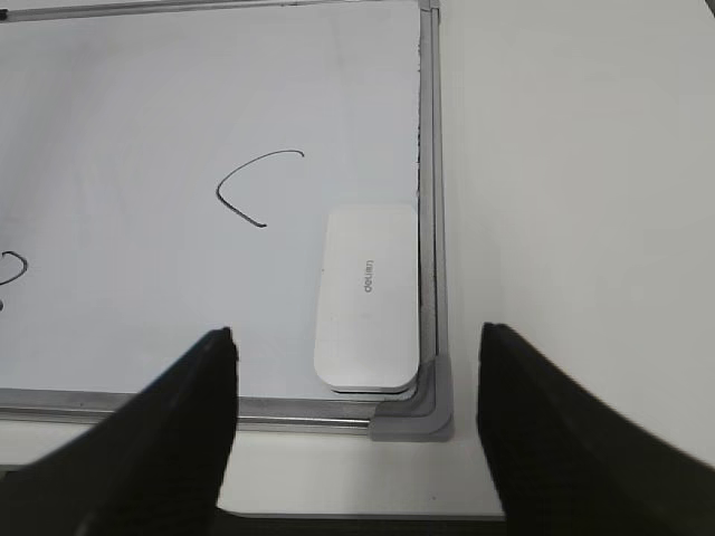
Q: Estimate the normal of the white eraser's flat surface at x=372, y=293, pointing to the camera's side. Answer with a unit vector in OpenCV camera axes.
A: (-0.15, -0.54, -0.83)
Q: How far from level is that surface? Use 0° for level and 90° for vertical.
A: 5°
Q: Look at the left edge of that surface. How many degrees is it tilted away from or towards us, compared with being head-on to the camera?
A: away by 9°
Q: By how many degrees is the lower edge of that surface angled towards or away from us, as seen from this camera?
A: towards by 31°
